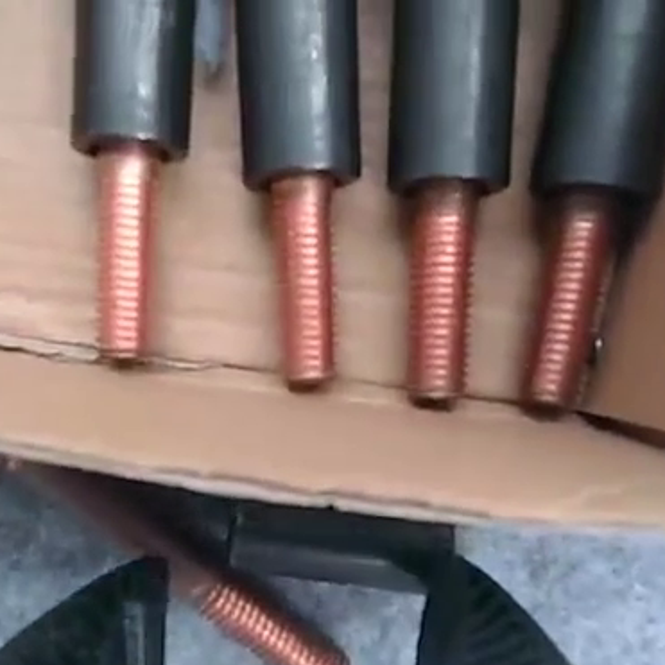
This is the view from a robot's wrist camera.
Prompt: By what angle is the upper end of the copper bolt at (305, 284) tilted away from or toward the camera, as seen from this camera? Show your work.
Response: Ends: upper (300, 174); lower (310, 389)
Axis, lower to upper (right, down, forward): [-0.05, -1.00, -0.06]
Result: 0°.

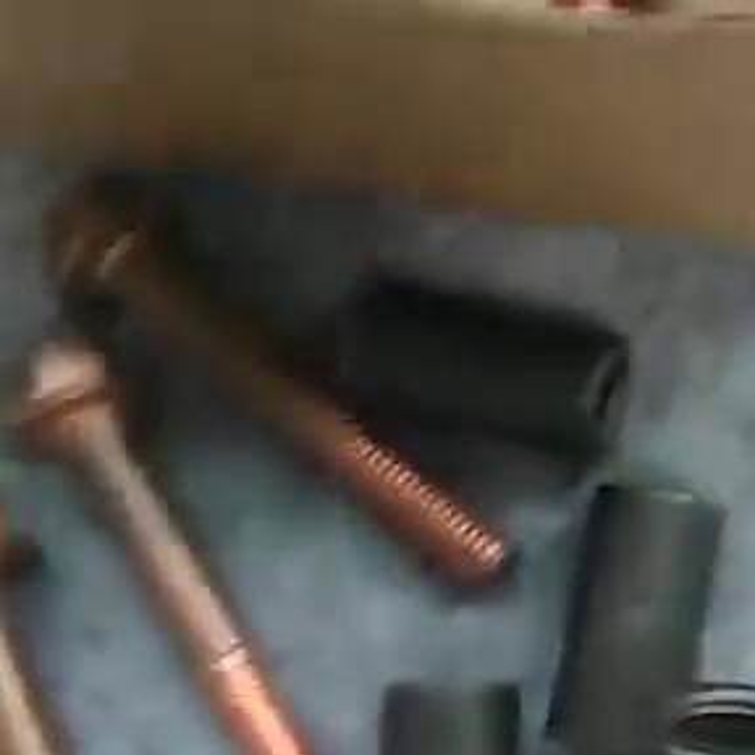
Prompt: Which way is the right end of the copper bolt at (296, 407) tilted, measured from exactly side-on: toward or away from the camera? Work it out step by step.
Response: Ends: right (496, 579); left (62, 202)
Axis, left to right (right, down, forward): [0.69, 0.63, -0.35]
Result: Toward.

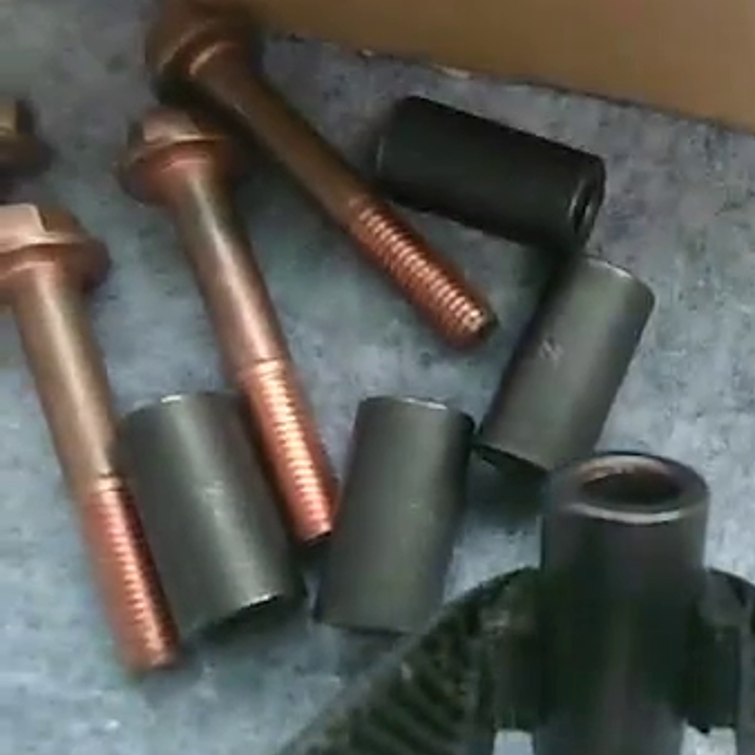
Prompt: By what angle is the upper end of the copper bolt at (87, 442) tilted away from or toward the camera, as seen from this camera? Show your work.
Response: Ends: upper (27, 204); lower (145, 671)
Axis, lower to upper (right, down, forward): [-0.27, -0.91, 0.32]
Result: 20° away.

